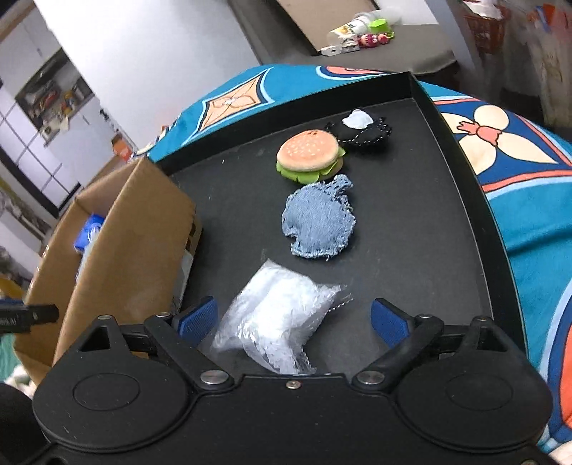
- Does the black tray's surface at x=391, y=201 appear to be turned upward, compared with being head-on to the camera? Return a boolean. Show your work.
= Normal (right, down, forward): (-0.41, -0.54, -0.74)
Result: true
